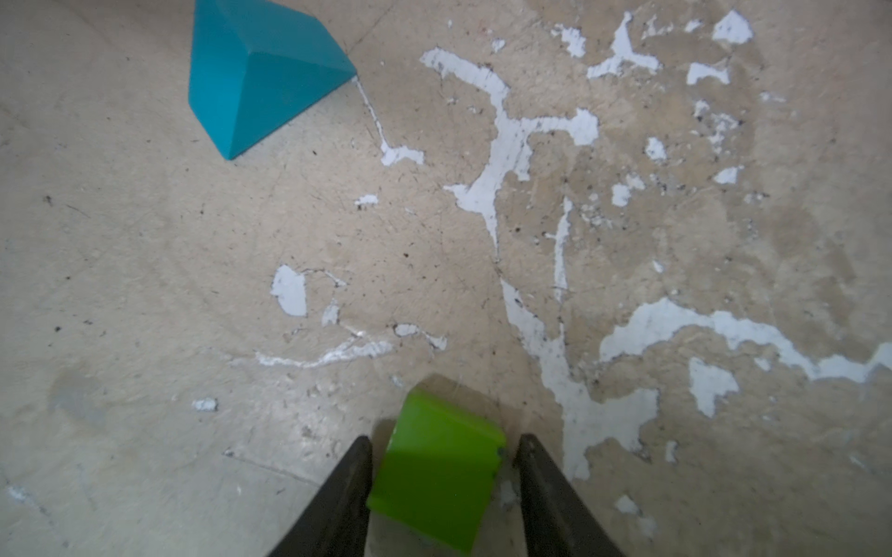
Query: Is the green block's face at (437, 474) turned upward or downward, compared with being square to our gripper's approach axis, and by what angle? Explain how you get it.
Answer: Normal (right, down, forward): x=-0.01, y=-0.13, z=-0.99
Fingers: x=-0.01, y=-0.46, z=0.89
Result: Up by 34°
